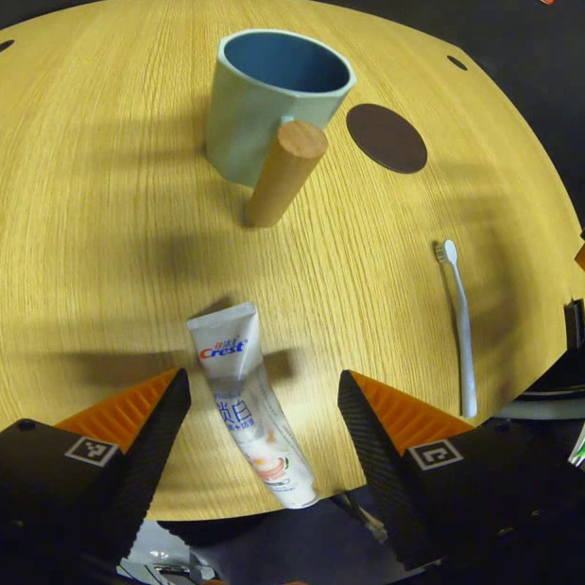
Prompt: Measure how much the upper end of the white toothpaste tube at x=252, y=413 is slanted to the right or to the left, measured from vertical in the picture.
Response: To the left by 26 degrees

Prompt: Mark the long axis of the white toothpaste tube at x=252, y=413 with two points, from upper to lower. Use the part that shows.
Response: x=208, y=312 and x=303, y=507

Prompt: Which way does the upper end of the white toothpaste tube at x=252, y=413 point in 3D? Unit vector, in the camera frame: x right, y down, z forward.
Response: x=-0.33, y=-0.94, z=-0.06

